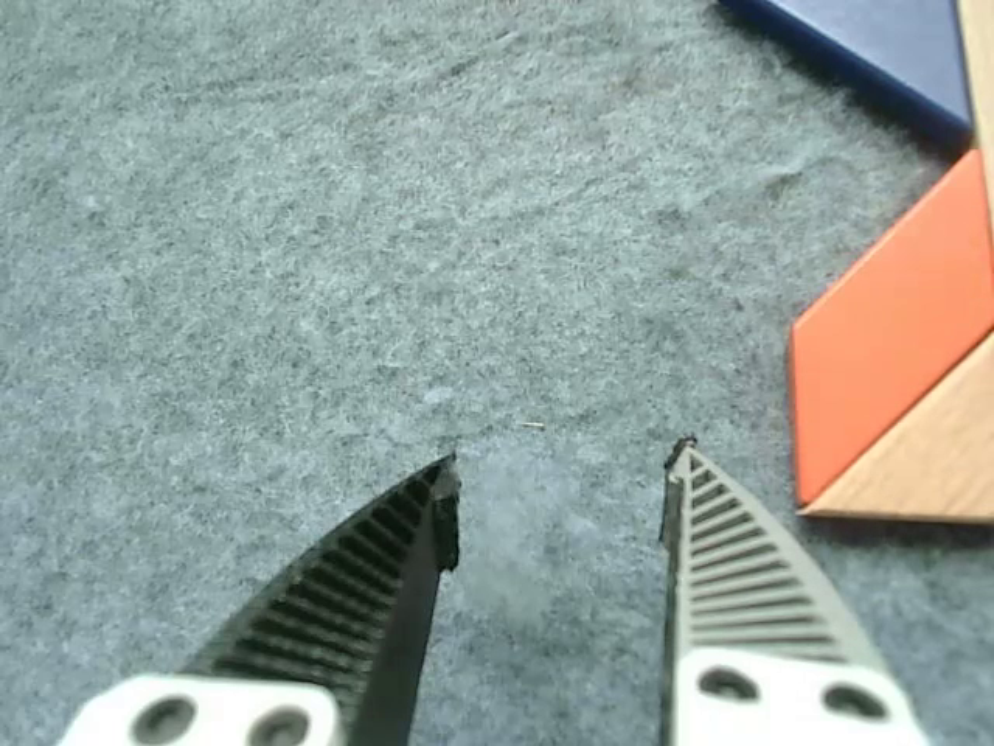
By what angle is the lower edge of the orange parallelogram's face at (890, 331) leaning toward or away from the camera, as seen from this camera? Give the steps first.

Normal (right, down, forward): (-0.36, -0.16, -0.92)
Result: 13 degrees toward the camera

